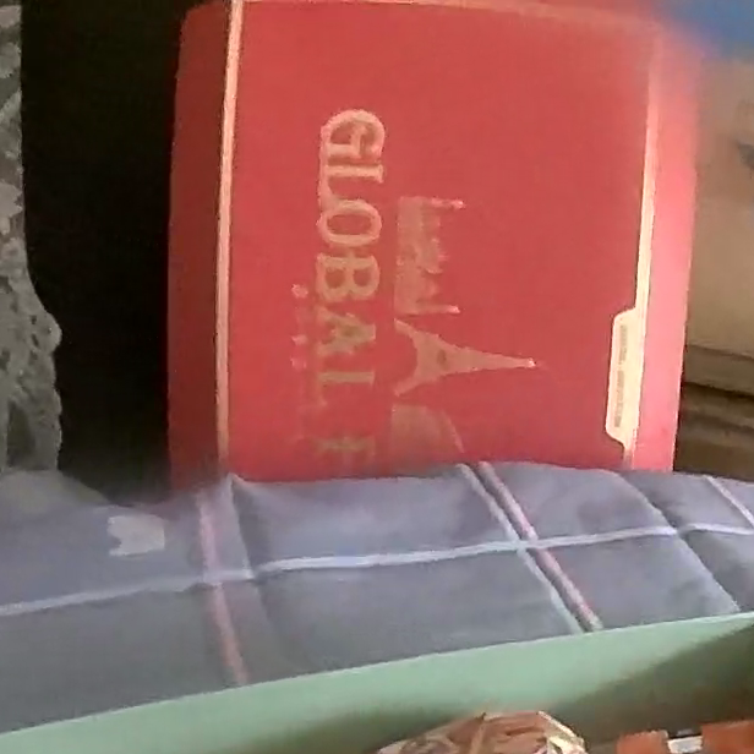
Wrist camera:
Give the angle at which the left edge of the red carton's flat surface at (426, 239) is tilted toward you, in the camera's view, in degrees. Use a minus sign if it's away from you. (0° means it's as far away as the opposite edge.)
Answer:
8
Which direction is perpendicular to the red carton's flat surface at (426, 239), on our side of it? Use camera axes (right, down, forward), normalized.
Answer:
[0.09, 0.07, -0.99]
